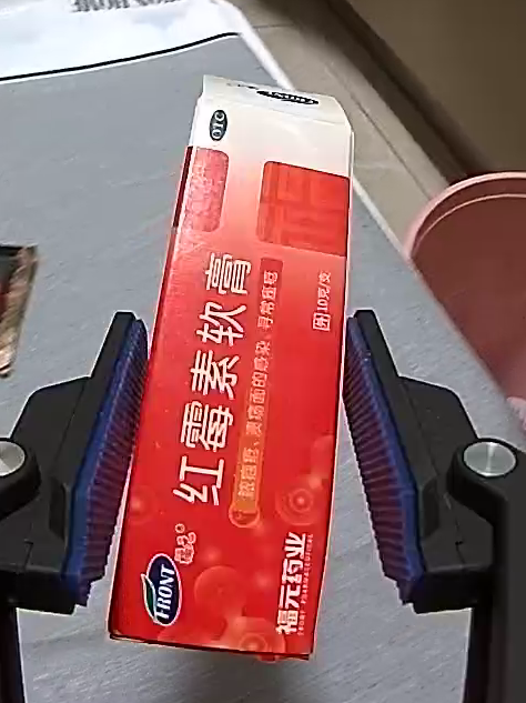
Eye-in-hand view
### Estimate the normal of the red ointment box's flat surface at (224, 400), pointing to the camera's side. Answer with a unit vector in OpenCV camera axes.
[0.20, -0.29, -0.94]

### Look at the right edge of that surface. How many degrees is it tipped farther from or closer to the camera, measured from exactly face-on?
Farther from the camera by 9°.

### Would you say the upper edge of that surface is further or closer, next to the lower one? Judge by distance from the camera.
Further.

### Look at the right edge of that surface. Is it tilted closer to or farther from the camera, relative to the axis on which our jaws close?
Farther from the camera.

